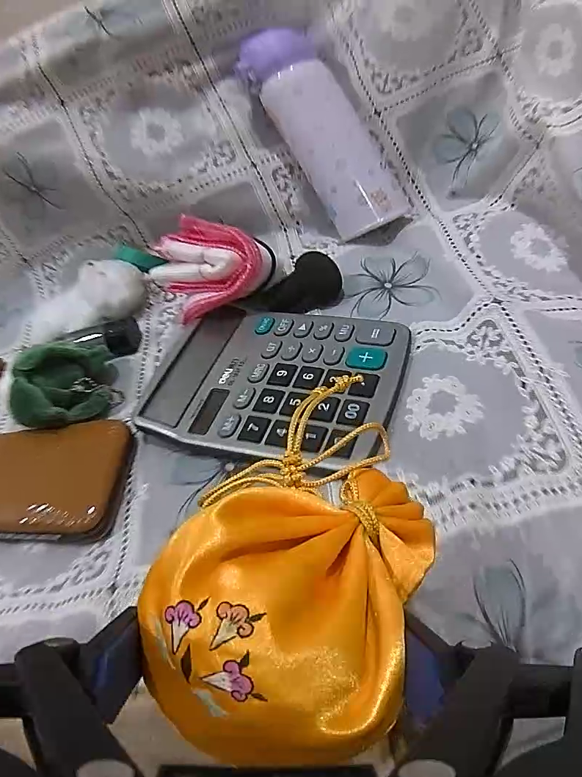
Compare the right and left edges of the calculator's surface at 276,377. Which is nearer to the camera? The right edge
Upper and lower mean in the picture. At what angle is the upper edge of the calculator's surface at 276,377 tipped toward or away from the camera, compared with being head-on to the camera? 45° away from the camera
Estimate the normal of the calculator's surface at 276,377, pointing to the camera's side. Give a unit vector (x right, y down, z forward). (-0.20, -0.68, -0.71)
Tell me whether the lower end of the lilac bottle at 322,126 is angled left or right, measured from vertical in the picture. Right
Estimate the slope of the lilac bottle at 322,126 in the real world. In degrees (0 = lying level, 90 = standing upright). 54°
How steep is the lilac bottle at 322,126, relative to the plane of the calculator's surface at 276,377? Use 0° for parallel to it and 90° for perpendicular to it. 55°
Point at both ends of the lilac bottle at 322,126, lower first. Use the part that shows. 377,227 and 262,29
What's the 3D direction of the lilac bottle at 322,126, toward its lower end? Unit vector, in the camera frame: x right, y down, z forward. (0.45, 0.87, 0.20)
